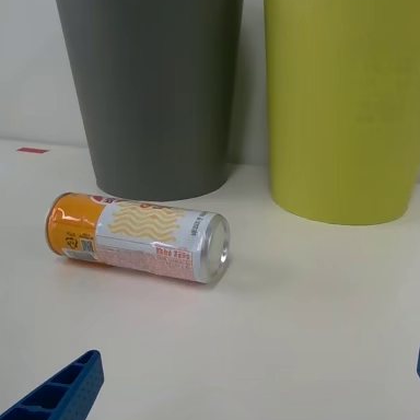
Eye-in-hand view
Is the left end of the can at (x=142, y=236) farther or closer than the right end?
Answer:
Farther
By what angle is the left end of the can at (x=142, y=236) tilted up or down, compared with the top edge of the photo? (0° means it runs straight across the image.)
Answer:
Up by 11 degrees
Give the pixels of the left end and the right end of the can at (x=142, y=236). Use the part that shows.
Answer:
(x=46, y=218) and (x=228, y=253)
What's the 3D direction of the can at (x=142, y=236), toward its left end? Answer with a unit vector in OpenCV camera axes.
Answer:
[-0.92, -0.15, 0.35]
